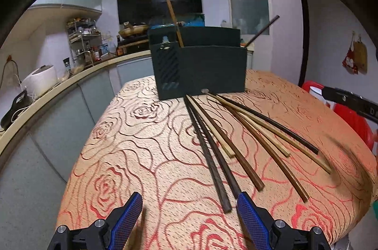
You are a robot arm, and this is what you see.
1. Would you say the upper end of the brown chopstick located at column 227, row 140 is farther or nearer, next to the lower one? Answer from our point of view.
farther
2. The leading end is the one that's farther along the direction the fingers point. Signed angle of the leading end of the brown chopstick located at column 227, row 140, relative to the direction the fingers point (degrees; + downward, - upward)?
-28
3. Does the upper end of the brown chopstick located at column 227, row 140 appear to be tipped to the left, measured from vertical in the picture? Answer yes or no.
yes
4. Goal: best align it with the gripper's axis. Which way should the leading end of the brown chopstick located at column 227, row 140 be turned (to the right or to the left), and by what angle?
turn it right by 18 degrees
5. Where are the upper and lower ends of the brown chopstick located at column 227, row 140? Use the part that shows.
column 188, row 94 and column 262, row 189
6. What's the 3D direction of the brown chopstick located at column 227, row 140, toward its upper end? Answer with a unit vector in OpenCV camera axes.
x=-0.28, y=-0.49, z=0.82
